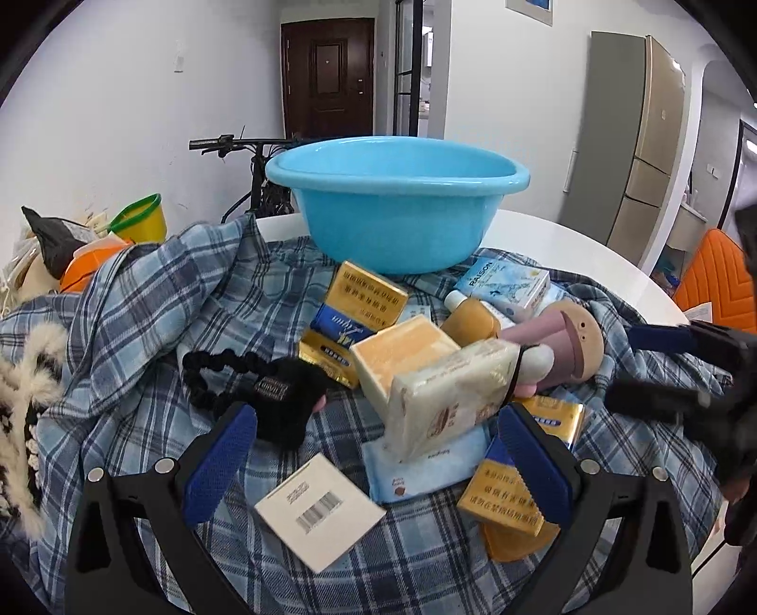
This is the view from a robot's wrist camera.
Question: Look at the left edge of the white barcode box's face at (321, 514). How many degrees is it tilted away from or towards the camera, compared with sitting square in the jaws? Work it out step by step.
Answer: Normal (right, down, forward): (0.06, -0.73, -0.69)
Line between the fingertips: (1.00, 0.01, 0.01)
Result: towards by 3 degrees

